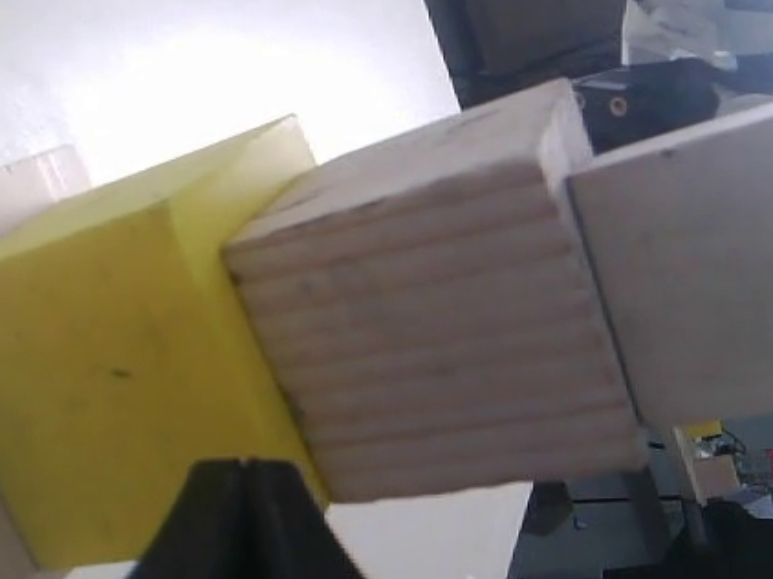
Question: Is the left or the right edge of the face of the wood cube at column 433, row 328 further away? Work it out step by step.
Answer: Normal (right, down, forward): [-0.19, 0.50, -0.85]
Result: left

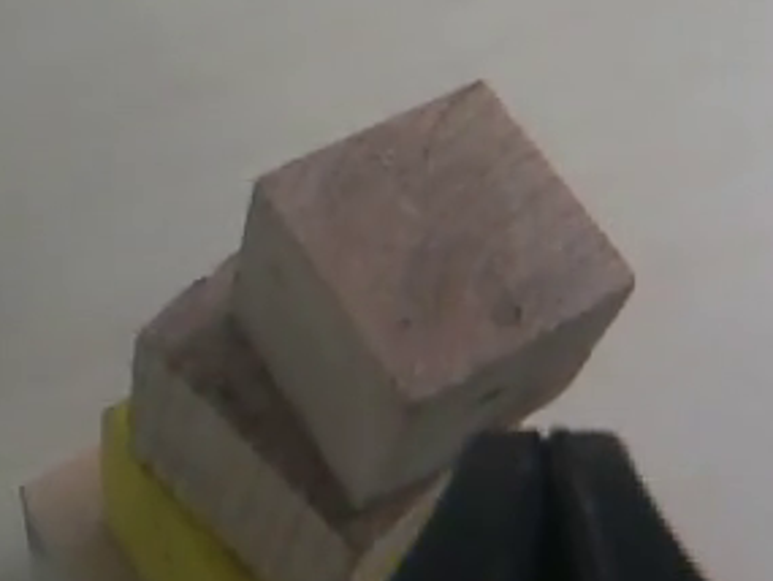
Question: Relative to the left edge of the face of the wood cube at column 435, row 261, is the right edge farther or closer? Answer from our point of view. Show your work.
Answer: Normal (right, down, forward): [0.15, -0.45, -0.88]
Result: farther

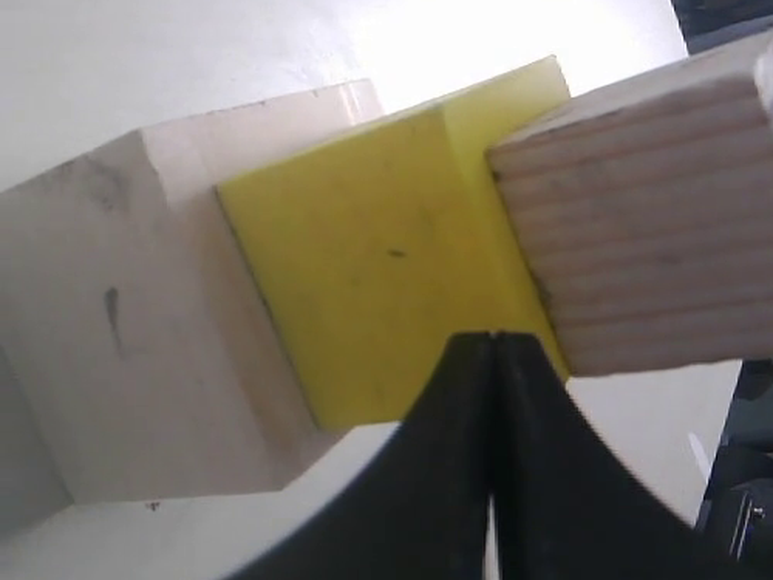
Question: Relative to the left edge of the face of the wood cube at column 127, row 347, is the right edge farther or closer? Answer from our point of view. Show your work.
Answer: Normal (right, down, forward): [-0.52, 0.43, -0.74]
Result: closer

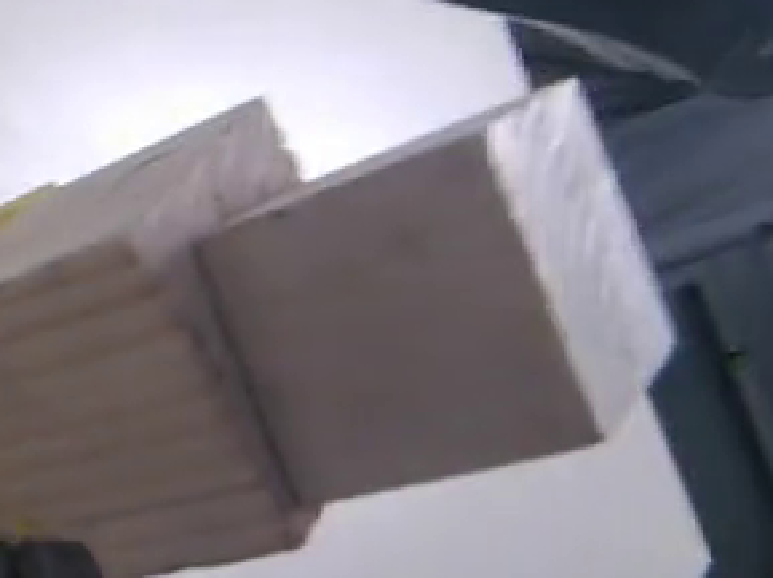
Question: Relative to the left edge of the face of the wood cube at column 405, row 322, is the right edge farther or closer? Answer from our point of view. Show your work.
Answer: Normal (right, down, forward): [-0.34, 0.24, -0.91]
Result: closer

